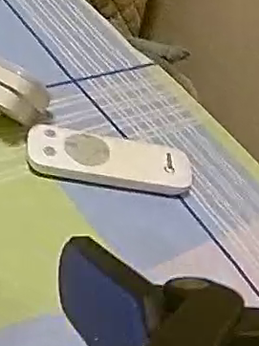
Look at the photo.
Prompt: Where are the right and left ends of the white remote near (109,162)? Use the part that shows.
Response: (194,178) and (24,146)

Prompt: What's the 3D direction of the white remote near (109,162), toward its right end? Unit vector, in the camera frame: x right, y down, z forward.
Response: x=0.95, y=0.18, z=0.24

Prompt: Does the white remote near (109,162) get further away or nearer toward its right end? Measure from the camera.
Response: further away

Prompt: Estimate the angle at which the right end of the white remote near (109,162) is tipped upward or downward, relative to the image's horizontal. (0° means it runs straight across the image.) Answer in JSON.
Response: {"direction": "down", "degrees": 11}

